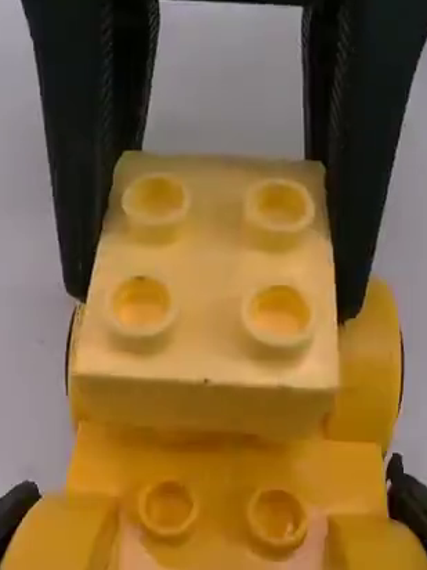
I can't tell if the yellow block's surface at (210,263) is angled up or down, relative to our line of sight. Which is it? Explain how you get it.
Normal (right, down, forward): x=-0.06, y=-0.41, z=-0.91
Result: Up.
